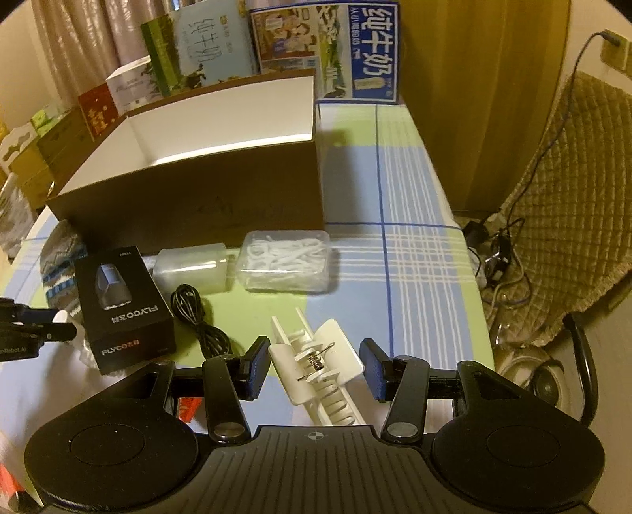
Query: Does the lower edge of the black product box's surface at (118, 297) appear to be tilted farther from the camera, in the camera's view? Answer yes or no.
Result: No
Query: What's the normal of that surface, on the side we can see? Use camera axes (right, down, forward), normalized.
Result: x=0.25, y=-0.83, z=-0.50
